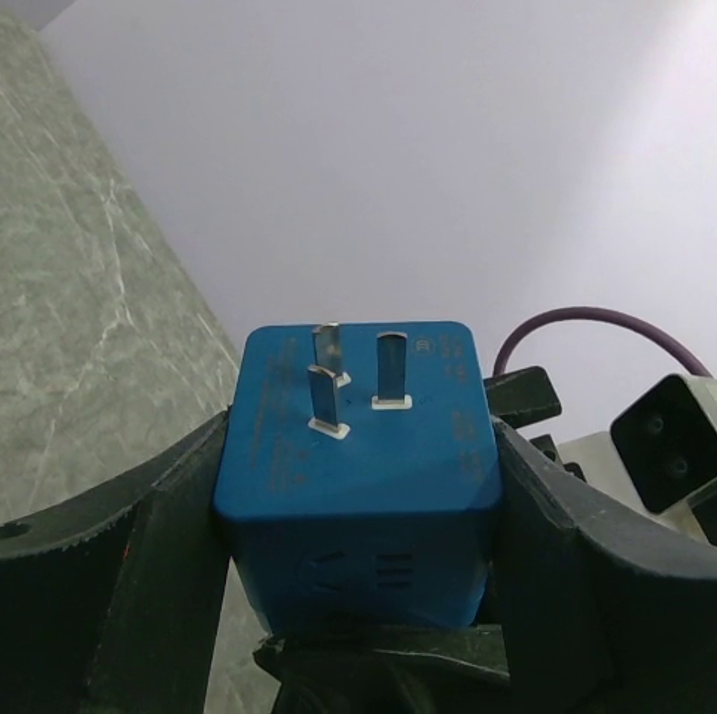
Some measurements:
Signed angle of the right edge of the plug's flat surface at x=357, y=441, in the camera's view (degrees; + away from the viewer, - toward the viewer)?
-2
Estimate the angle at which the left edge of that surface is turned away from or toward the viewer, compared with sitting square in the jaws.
1 degree toward the viewer
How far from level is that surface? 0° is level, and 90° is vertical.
61 degrees
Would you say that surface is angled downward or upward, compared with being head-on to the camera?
upward
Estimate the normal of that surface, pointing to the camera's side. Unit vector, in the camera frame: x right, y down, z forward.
x=-0.02, y=-0.70, z=-0.72
